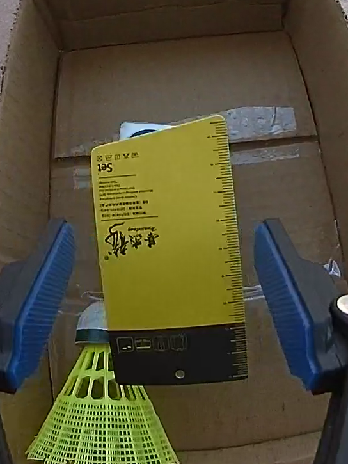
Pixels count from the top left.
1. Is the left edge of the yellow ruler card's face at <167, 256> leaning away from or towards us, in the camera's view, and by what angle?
4 degrees away.
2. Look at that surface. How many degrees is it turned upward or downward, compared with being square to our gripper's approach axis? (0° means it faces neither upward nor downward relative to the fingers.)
27 degrees up.
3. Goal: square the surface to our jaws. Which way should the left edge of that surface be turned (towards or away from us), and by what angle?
Turn it 5 degrees towards us.
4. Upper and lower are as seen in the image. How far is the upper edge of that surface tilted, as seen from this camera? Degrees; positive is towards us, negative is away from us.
7
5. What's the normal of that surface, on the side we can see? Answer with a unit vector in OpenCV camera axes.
x=-0.06, y=0.05, z=-1.00
